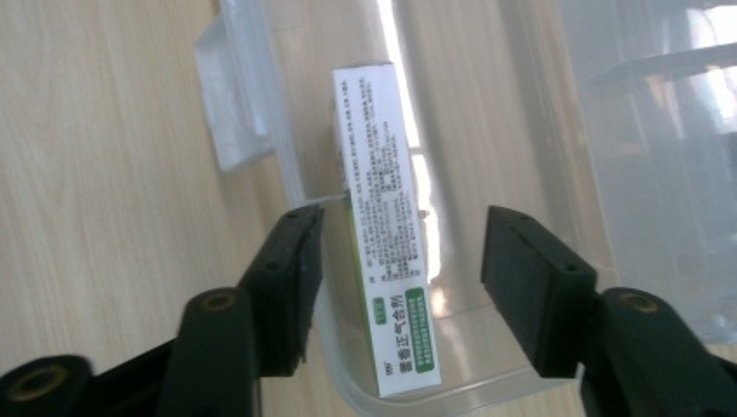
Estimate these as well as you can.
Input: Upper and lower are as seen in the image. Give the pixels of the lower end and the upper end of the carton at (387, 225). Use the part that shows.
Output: (412, 394) and (363, 64)
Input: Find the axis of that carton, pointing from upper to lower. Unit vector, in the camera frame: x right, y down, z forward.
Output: x=0.15, y=0.99, z=-0.01
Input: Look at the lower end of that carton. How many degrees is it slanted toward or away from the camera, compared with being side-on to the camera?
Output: Away by 3 degrees.
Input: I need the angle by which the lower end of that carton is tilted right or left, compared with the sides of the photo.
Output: Right by 9 degrees.
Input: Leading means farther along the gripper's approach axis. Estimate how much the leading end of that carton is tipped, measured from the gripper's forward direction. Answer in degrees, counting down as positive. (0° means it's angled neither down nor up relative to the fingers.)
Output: -72
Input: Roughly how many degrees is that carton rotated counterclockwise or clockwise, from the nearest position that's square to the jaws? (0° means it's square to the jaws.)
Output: Counterclockwise by 9 degrees.
